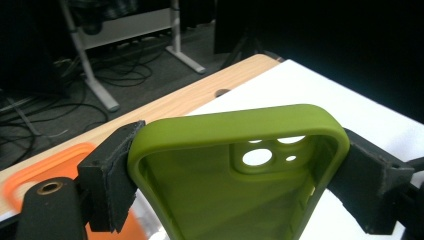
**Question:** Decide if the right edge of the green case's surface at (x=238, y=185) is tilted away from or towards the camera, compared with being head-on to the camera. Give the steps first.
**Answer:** Normal (right, down, forward): (0.08, 0.58, -0.81)
Result: away

